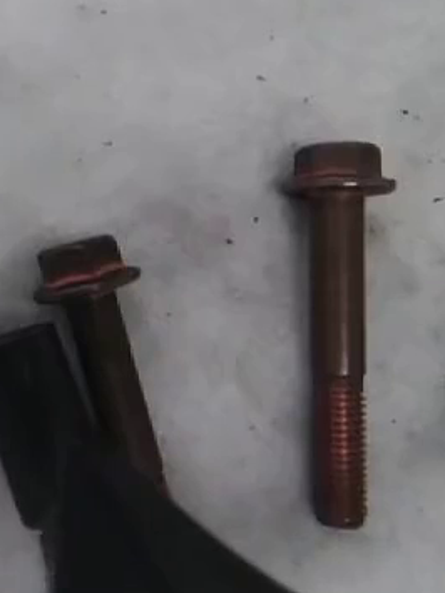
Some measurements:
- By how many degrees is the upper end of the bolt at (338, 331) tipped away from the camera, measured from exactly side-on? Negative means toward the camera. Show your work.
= Ends: upper (337, 142); lower (339, 527)
Axis, lower to upper (right, down, forward): x=0.01, y=-1.00, z=0.00
Result: -2
